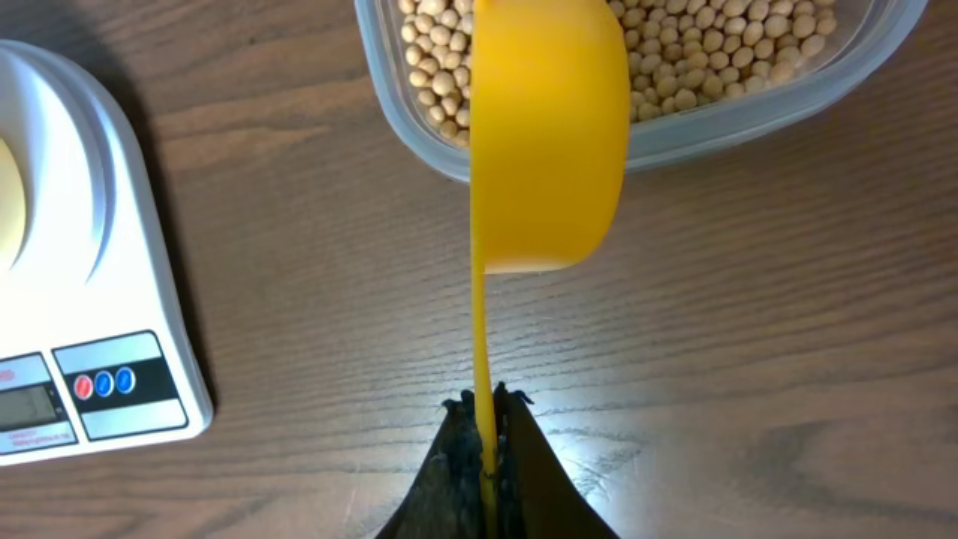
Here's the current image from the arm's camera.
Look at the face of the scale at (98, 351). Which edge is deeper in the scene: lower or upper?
lower
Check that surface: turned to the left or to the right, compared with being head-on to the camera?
left
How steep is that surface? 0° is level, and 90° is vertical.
5°
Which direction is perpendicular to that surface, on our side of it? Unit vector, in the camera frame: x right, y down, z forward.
[-0.16, 0.19, -0.97]
